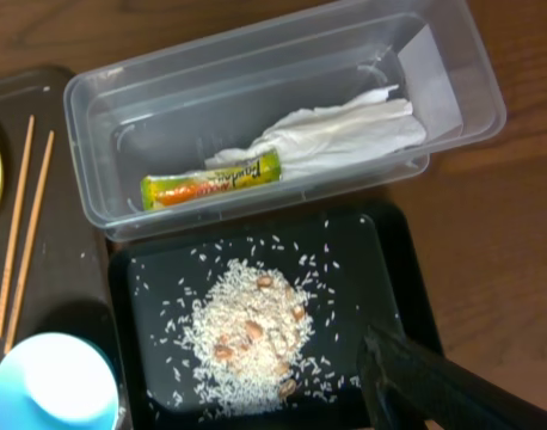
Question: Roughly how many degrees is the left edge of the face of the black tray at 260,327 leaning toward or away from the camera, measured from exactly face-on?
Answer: 6° toward

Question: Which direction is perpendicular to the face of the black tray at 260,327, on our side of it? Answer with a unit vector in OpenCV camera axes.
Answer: (0.14, -0.15, -0.98)

